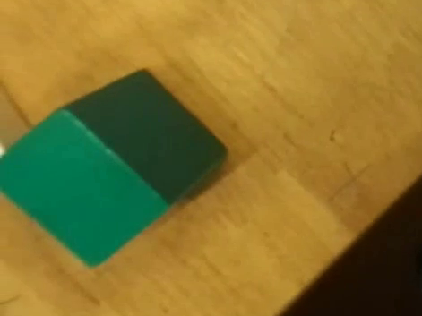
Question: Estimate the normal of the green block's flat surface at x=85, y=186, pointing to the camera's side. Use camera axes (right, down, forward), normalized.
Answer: x=-0.35, y=0.35, z=-0.87

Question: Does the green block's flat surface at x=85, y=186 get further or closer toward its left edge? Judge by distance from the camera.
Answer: Further.

